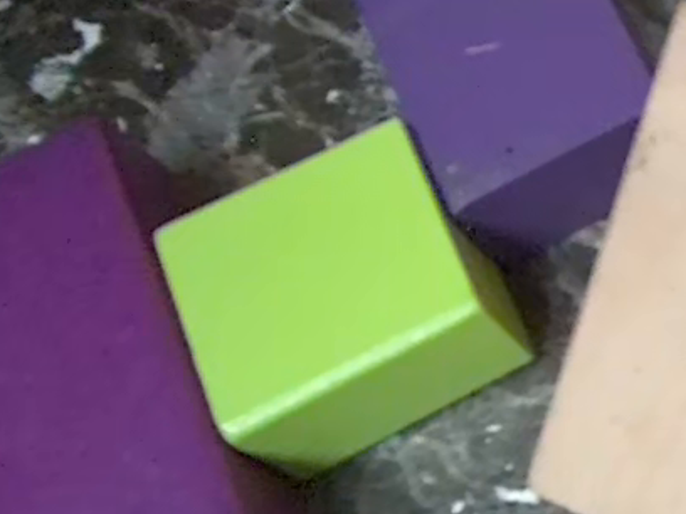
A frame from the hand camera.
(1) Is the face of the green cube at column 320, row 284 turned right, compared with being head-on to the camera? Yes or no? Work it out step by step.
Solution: Normal (right, down, forward): [-0.51, -0.41, -0.75]
Result: No
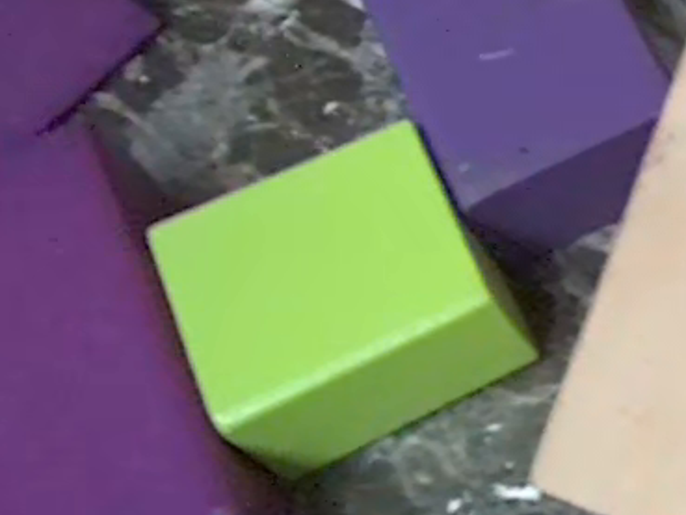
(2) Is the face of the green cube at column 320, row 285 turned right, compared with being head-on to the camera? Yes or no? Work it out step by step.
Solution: Normal (right, down, forward): [-0.46, -0.48, -0.75]
Result: No
